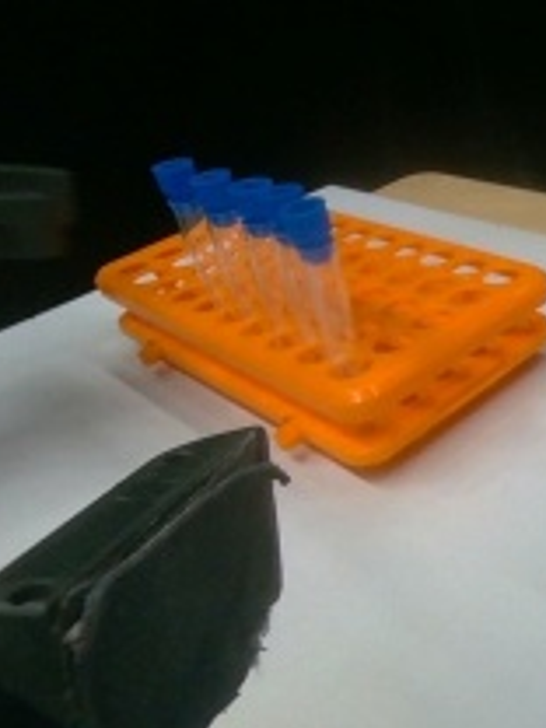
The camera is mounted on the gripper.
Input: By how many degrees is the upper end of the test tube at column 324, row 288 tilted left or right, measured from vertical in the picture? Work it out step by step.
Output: Ends: upper column 300, row 198; lower column 348, row 374
Result: 15° left
